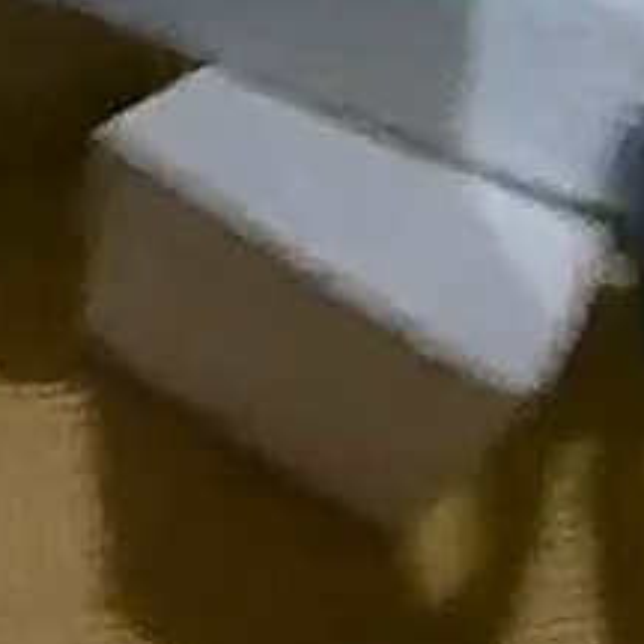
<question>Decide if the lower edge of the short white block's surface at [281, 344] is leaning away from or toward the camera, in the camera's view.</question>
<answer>away from the camera</answer>
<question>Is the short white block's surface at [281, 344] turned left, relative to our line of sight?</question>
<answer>yes</answer>
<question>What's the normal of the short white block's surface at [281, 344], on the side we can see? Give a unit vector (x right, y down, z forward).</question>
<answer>[-0.48, 0.72, -0.50]</answer>
